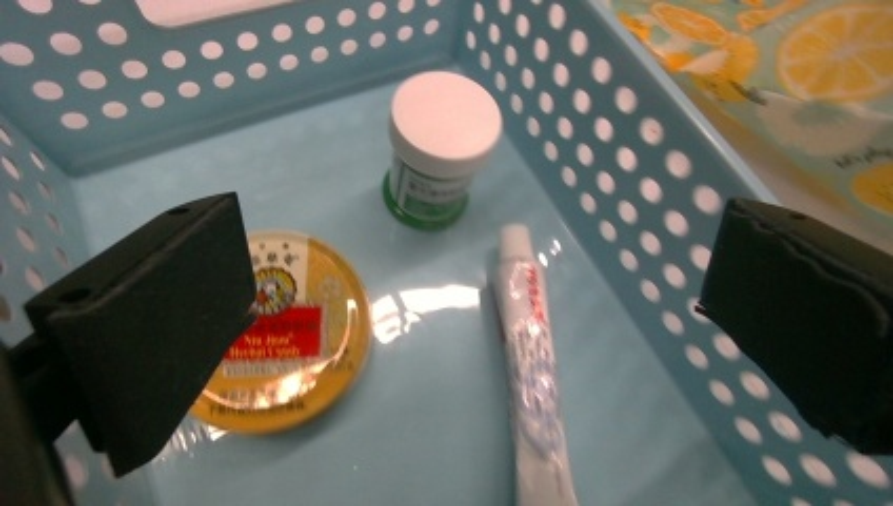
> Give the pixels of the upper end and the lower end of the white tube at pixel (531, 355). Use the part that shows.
(515, 224) and (548, 505)
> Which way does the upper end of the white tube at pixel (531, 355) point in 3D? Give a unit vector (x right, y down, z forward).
(-0.04, -0.91, 0.41)
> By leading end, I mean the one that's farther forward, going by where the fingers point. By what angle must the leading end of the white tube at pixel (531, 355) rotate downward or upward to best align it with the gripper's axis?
turn it 48° down
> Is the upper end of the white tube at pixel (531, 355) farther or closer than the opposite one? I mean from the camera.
farther
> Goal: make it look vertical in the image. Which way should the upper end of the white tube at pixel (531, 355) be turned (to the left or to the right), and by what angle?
turn it 7° right
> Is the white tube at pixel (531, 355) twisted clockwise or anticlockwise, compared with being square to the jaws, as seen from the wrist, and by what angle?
3° anticlockwise
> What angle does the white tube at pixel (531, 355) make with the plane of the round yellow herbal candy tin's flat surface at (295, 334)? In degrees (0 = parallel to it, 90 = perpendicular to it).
1°
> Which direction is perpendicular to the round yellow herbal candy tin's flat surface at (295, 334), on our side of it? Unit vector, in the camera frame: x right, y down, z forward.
(0.14, -0.40, -0.91)
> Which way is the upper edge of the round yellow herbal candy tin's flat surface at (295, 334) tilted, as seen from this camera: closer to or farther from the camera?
farther
